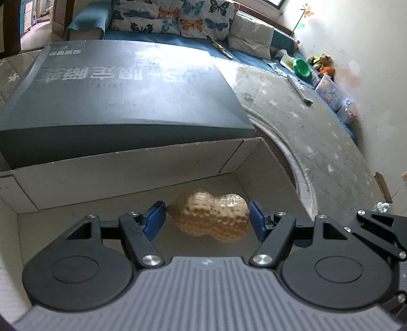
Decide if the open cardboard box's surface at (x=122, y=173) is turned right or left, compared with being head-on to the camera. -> Right.
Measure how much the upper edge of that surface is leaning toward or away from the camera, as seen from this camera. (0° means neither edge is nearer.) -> 56° toward the camera.
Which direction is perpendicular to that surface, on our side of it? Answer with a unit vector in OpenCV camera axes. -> [0.42, 0.79, -0.45]
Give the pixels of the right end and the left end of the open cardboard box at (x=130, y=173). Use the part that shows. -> (x=250, y=150) and (x=15, y=194)
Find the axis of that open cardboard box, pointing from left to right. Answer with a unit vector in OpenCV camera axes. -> [0.86, -0.17, 0.49]
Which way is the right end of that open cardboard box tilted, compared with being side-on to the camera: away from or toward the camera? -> Away from the camera.
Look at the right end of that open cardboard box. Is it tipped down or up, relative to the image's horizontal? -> Up.
